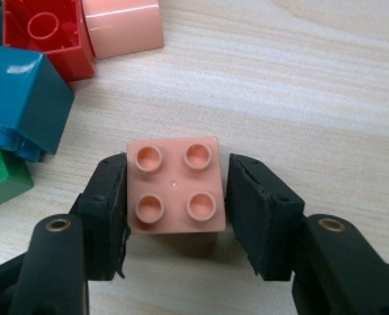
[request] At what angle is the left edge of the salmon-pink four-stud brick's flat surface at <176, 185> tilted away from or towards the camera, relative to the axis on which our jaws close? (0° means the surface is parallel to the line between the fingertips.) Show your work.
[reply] Normal (right, down, forward): [0.03, -0.32, -0.95]
Line between the fingertips: [0.99, 0.01, 0.15]
Result: 6° away from the camera.
